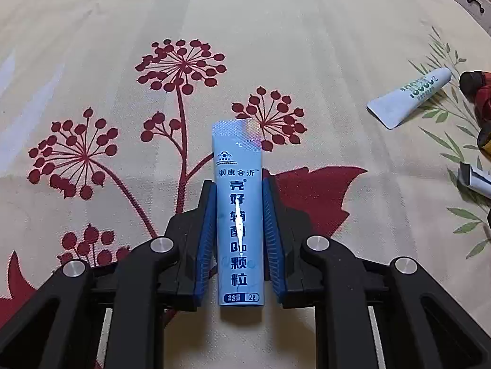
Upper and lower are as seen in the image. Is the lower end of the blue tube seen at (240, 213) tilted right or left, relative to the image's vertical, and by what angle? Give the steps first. Ends: lower (243, 305); upper (236, 119)
Result: 2 degrees right.
